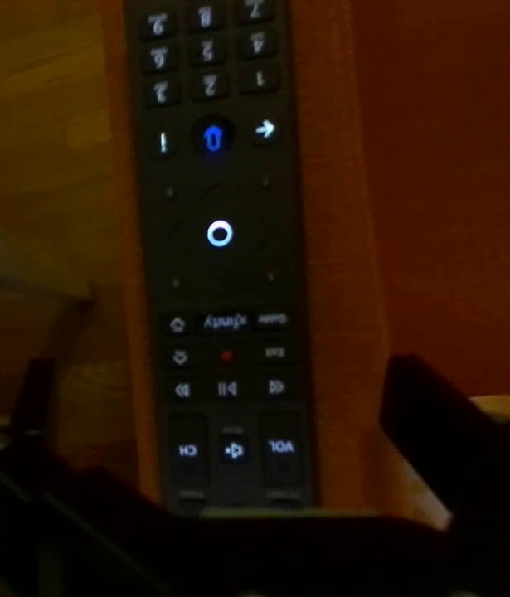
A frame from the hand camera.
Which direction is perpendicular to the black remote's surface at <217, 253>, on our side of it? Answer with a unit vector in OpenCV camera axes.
[0.01, 0.01, -1.00]
